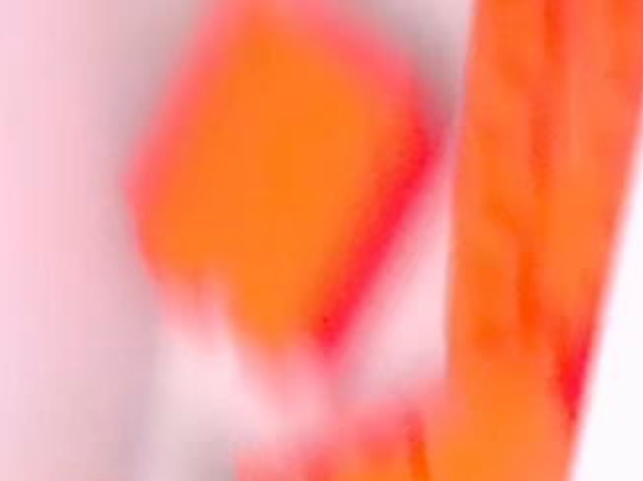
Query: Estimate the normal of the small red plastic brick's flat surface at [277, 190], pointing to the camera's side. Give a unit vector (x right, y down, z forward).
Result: x=-0.38, y=-0.35, z=-0.86
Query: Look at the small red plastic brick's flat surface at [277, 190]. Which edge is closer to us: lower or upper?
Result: Lower.
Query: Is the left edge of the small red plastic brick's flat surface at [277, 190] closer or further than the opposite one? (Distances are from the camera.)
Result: Further.
